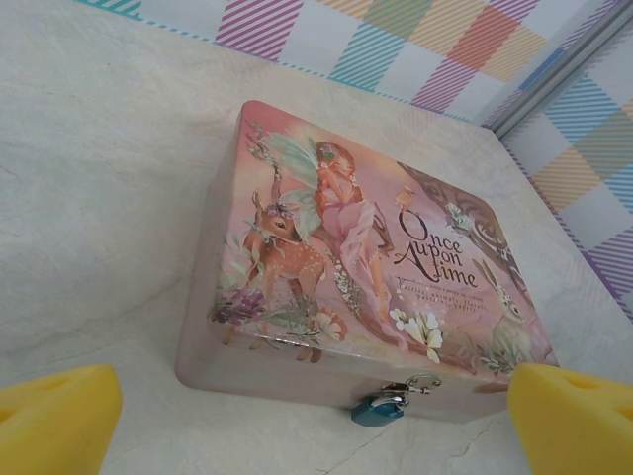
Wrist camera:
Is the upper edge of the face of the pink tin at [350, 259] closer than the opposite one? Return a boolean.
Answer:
False
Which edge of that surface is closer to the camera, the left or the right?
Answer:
The left edge.
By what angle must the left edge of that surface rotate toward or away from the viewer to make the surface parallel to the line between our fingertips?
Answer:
Turn it away from the viewer by 29°.
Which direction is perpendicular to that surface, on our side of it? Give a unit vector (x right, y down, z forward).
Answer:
[0.48, -0.55, -0.68]
